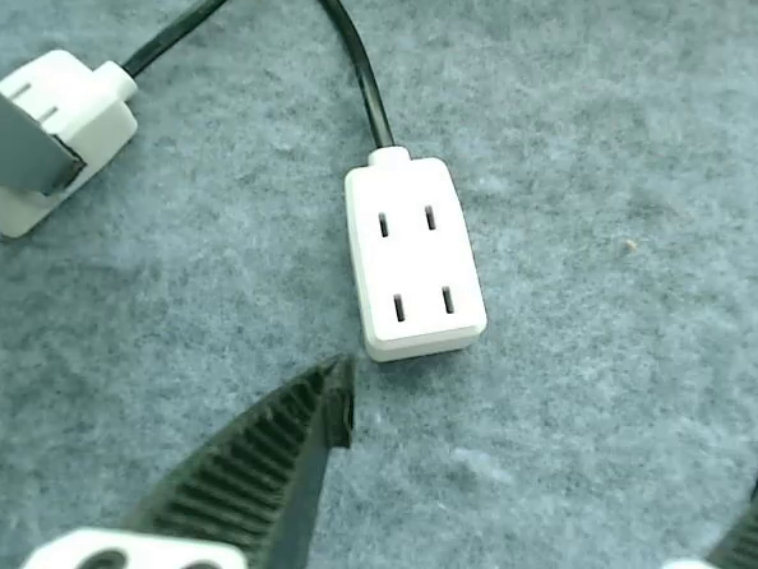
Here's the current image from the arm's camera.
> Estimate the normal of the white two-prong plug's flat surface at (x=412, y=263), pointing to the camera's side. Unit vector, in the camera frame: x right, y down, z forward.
(0.02, -0.28, -0.96)
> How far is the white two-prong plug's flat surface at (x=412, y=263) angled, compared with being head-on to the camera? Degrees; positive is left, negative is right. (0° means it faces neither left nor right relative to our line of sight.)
-4
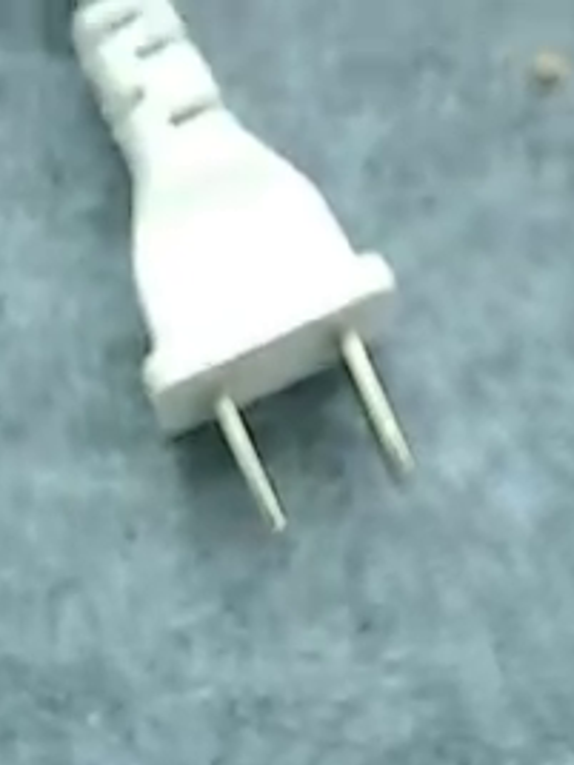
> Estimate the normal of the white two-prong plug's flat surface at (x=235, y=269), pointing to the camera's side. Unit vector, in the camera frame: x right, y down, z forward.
(-0.11, -0.42, -0.90)
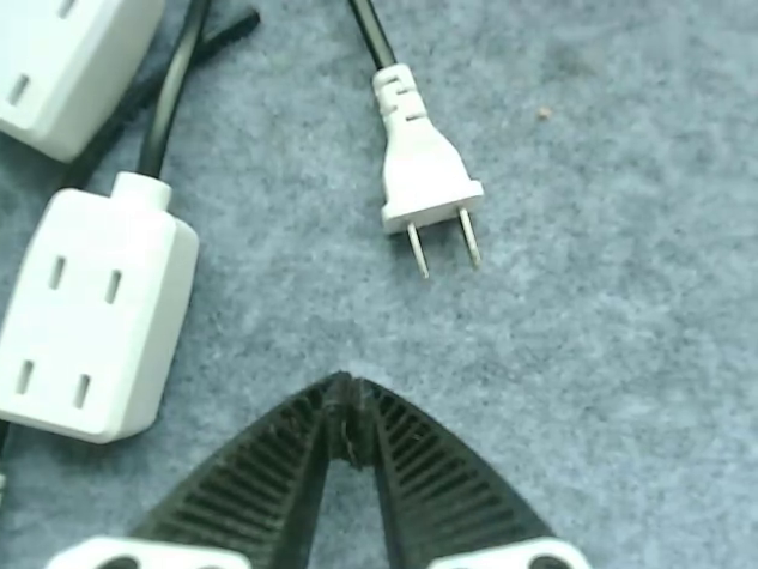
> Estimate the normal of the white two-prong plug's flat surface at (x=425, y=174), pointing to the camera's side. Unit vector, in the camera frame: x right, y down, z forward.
(-0.12, -0.31, -0.94)
